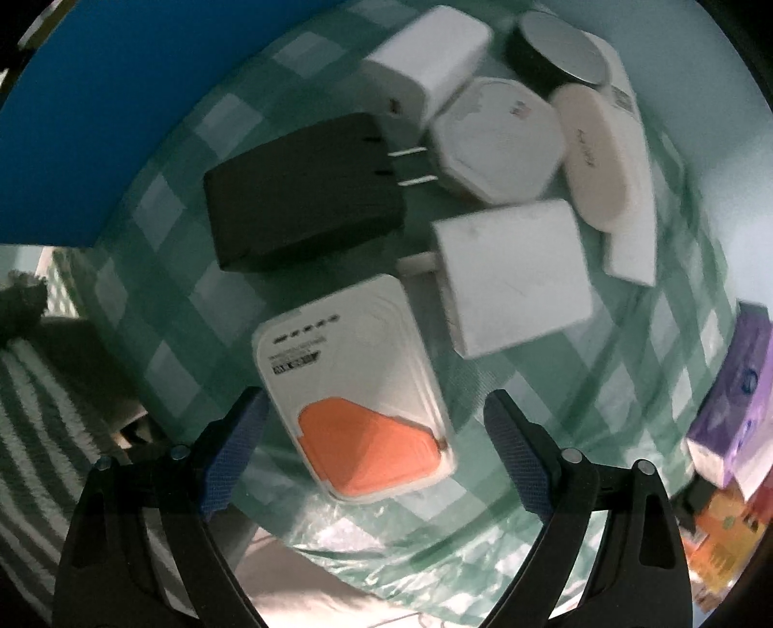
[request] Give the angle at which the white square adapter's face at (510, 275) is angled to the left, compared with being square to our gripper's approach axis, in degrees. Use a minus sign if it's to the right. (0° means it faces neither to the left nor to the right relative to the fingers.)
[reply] 1
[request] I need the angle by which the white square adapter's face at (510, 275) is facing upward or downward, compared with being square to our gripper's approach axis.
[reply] Up by 8 degrees
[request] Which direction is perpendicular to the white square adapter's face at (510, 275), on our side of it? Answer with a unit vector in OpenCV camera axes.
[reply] [0.02, 0.13, -0.99]
